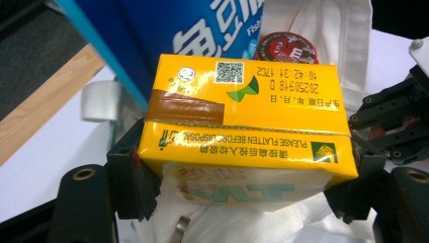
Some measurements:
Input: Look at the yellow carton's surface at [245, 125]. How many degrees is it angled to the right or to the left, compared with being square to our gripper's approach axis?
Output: to the left by 2°
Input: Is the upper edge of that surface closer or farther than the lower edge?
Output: farther
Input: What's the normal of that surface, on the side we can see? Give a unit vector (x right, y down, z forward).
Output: x=-0.02, y=-0.39, z=-0.92
